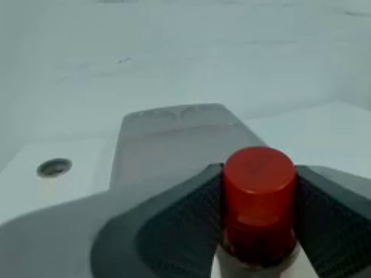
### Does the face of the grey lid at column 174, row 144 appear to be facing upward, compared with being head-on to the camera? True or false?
True.

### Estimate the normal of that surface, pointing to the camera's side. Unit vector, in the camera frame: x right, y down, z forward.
x=-0.08, y=-0.89, z=-0.46

